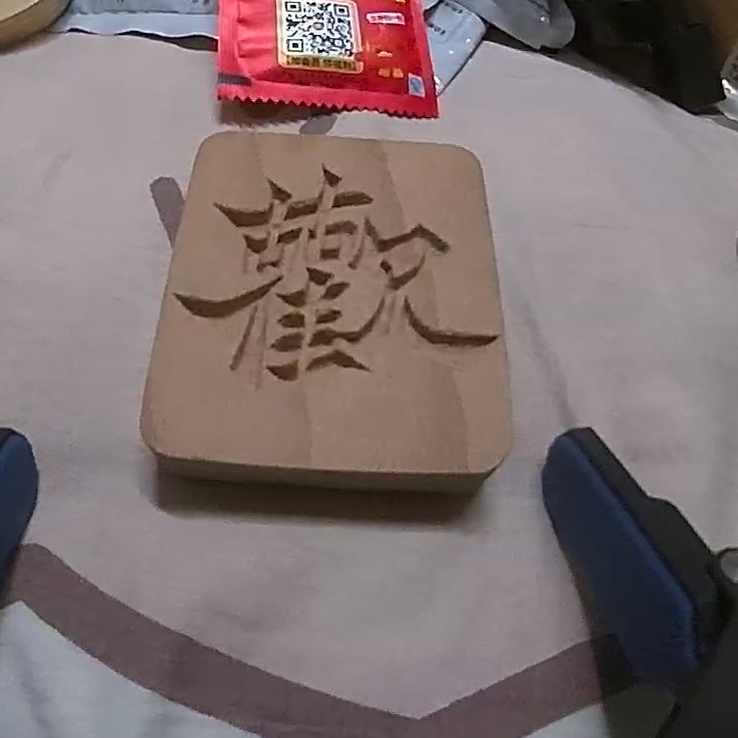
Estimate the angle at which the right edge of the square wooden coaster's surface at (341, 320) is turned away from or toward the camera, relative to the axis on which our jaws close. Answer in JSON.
{"direction": "toward", "degrees": 2}
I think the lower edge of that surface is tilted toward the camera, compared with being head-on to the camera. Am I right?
yes
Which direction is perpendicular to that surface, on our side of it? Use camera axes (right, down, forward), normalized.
(0.10, -0.42, -0.90)
